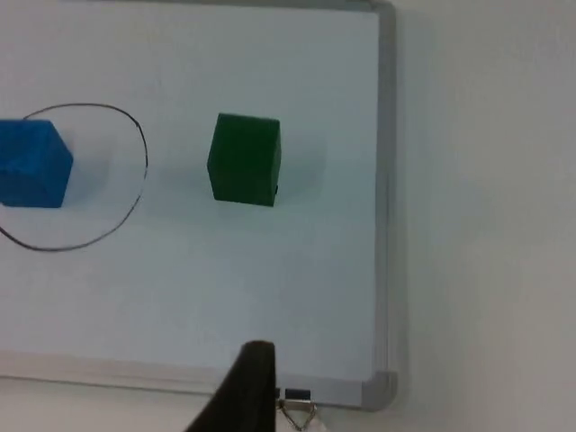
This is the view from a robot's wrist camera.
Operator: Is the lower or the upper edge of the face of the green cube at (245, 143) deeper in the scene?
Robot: The upper edge.
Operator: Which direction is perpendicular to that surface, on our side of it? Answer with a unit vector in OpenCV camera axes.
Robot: [-0.03, -0.43, -0.90]
